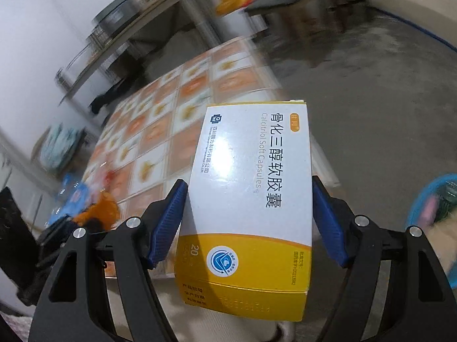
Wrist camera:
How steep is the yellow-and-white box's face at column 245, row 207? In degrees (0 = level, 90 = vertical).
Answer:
20°
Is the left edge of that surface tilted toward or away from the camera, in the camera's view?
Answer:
away from the camera
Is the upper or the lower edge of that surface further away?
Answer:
the upper edge
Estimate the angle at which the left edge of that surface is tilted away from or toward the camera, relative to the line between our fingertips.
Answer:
away from the camera by 10°
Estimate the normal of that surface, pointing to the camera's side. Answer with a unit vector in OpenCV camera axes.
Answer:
[-0.23, -0.39, -0.89]
